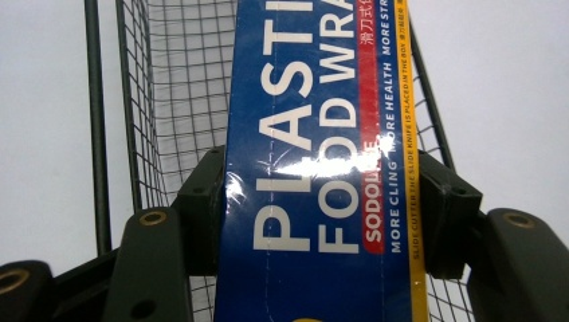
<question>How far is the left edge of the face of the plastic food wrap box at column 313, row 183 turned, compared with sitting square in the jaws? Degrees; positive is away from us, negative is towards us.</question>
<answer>0</answer>
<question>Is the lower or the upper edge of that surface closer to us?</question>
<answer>The lower edge.</answer>
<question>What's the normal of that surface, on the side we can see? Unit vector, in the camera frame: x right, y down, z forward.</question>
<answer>x=0.00, y=-0.23, z=-0.97</answer>
